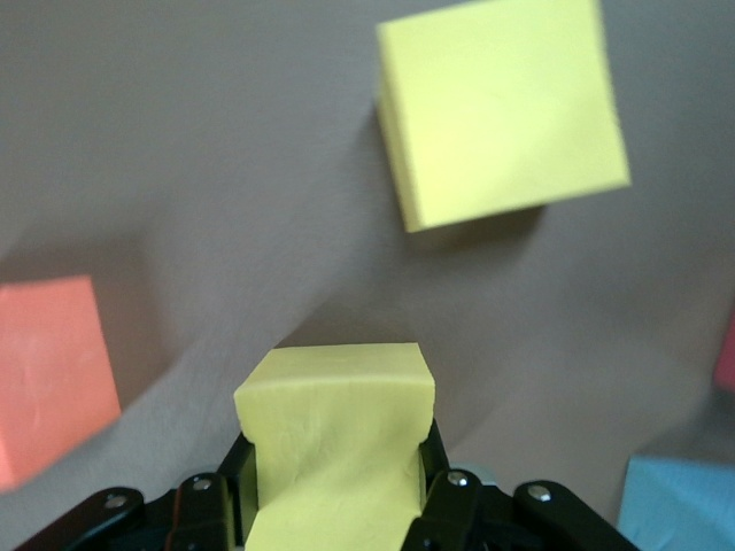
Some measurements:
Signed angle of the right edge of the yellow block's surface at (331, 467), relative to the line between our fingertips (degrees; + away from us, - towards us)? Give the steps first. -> Normal (right, down, forward): x=-0.02, y=0.04, z=-1.00
Line between the fingertips: x=1.00, y=-0.01, z=0.00
Result: -1
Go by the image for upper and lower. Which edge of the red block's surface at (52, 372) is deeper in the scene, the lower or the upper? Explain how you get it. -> Normal (right, down, forward): x=0.98, y=-0.20, z=0.00
Result: the upper edge
